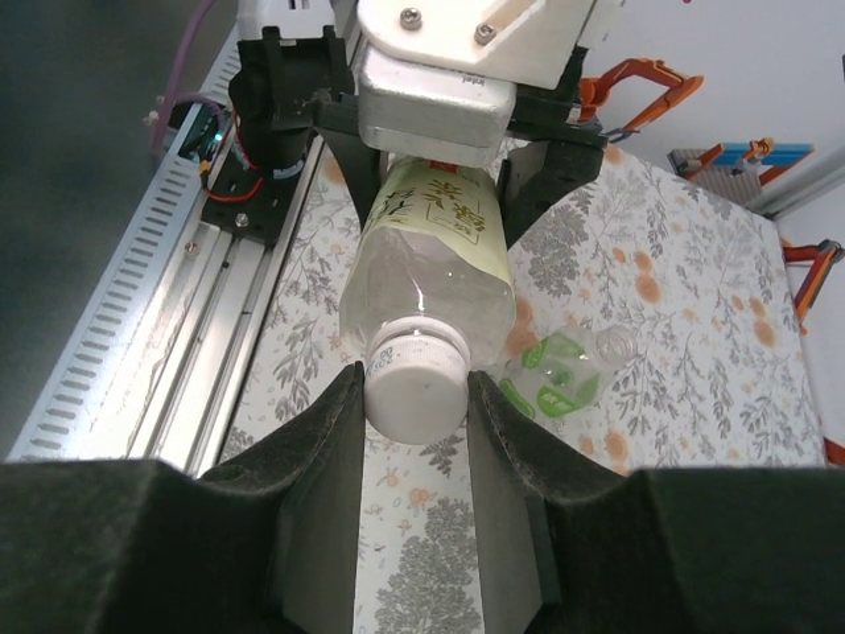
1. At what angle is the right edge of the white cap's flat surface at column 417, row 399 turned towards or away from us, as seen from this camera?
0°
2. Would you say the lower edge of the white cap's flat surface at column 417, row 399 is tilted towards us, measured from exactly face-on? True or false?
False
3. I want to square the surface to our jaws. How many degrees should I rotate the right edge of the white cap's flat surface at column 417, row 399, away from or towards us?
Turn it 1° towards us
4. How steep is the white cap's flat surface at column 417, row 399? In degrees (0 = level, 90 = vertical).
54°
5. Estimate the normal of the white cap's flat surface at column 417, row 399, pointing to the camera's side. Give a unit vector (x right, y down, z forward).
x=0.01, y=0.44, z=-0.90
